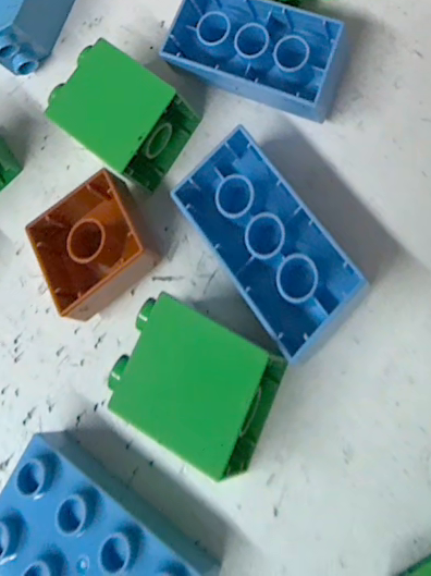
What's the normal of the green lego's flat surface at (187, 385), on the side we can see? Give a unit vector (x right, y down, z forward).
x=-0.27, y=-0.12, z=-0.96
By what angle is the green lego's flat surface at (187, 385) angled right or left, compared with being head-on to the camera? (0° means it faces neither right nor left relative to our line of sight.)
left by 17°
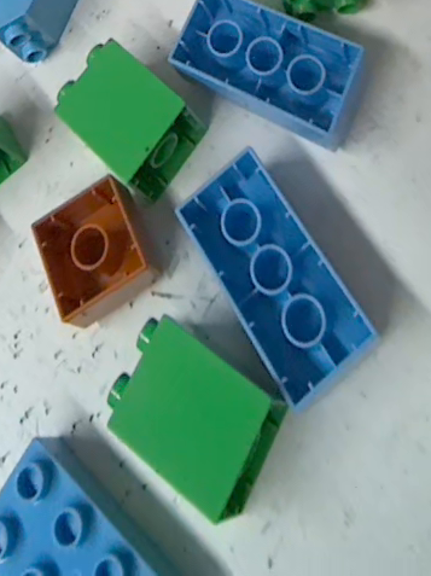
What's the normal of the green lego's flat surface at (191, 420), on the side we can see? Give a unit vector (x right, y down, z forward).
x=-0.23, y=-0.13, z=-0.97
